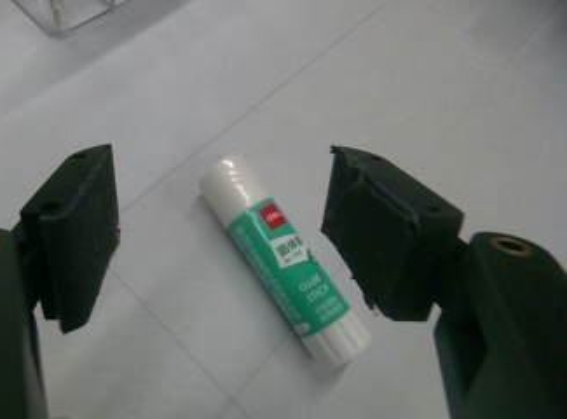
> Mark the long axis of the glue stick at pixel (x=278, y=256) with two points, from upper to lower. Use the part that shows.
(x=214, y=165) and (x=351, y=359)
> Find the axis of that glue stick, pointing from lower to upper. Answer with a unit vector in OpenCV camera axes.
x=-0.58, y=-0.80, z=0.14
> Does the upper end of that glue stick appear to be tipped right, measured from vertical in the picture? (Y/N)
N
